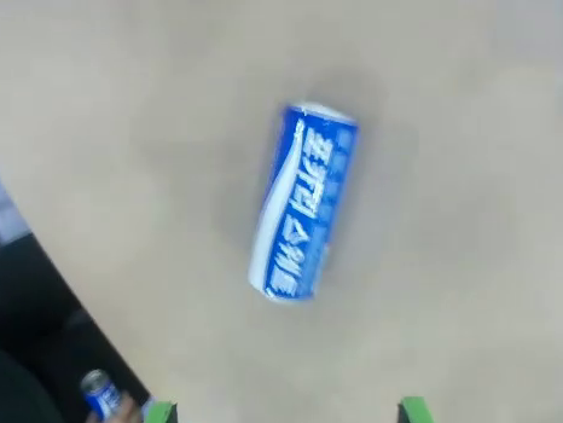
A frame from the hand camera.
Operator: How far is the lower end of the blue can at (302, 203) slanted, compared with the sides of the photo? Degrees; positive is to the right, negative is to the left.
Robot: -13
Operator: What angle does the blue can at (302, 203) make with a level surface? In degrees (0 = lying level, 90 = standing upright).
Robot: 2°.
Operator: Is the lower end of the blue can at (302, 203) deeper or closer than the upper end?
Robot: Deeper.
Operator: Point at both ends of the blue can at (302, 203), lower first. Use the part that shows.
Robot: (279, 302) and (325, 105)
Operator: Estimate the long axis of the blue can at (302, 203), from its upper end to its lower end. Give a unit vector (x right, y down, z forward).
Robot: x=-0.21, y=0.95, z=0.24
